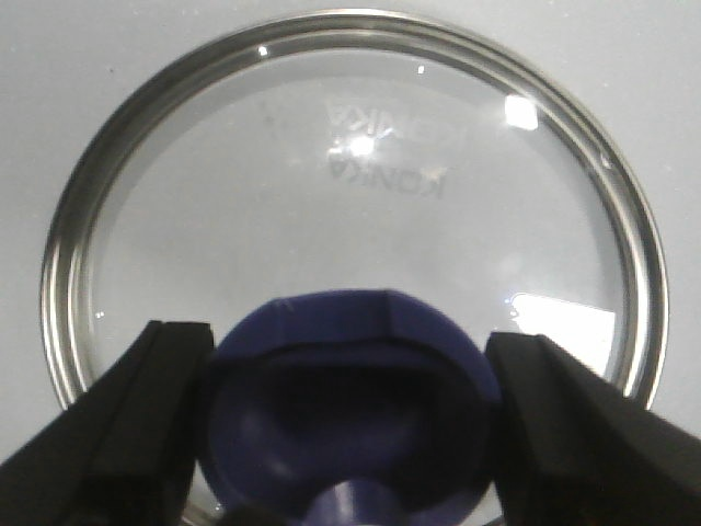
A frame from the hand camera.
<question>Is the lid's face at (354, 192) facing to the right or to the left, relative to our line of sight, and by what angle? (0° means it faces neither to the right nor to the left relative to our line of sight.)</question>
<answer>0 degrees</answer>
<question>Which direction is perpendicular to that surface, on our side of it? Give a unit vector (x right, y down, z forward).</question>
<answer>(-0.01, 0.24, -0.97)</answer>
